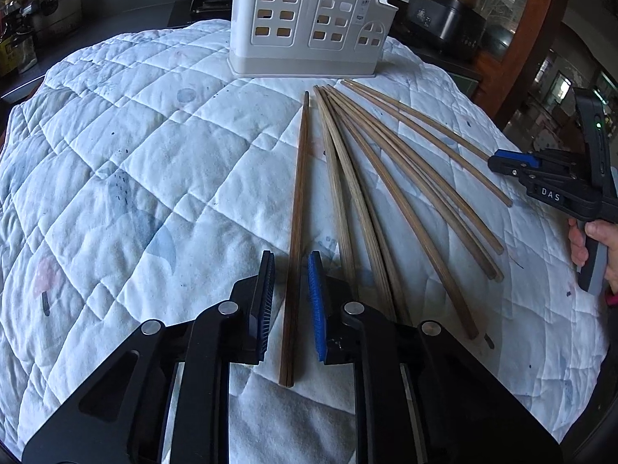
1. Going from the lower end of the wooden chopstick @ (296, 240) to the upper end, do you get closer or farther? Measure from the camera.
farther
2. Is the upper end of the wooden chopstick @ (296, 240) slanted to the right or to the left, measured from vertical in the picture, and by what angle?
4° to the right
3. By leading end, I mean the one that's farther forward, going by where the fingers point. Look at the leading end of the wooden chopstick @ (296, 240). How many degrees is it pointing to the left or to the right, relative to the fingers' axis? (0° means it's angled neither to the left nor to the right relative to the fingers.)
6° to the right
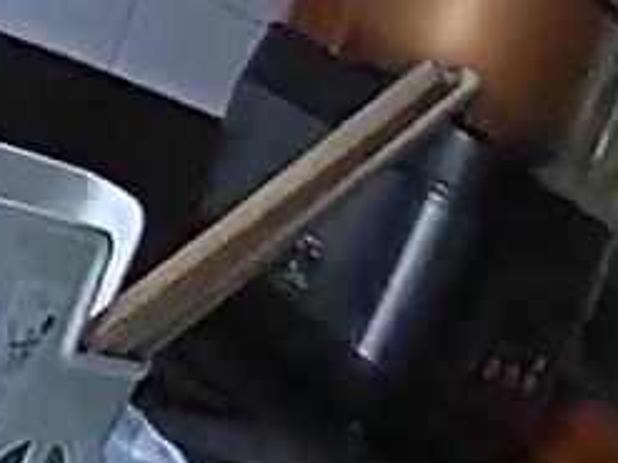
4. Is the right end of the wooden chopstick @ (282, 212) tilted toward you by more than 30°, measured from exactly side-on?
nope
